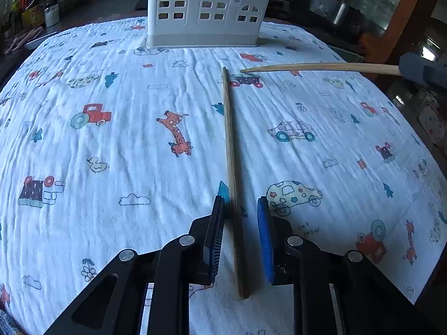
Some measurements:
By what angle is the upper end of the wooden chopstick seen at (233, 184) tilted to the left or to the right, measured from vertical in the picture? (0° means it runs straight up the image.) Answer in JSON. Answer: {"direction": "left", "degrees": 5}
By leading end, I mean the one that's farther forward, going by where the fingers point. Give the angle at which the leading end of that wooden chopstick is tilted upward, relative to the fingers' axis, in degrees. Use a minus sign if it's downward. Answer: 38
